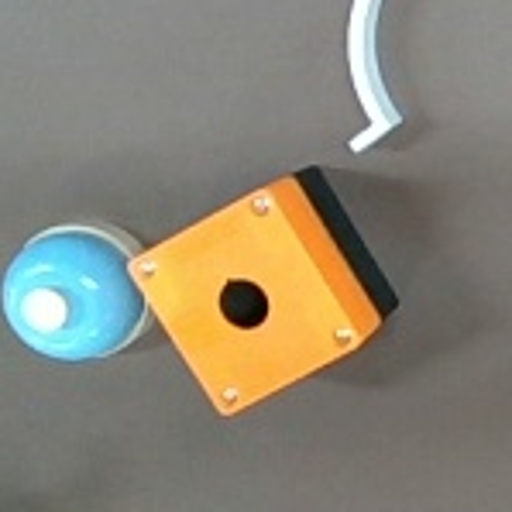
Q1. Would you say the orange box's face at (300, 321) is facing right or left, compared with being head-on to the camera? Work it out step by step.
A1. Normal (right, down, forward): (-0.39, 0.21, -0.90)
Result: left

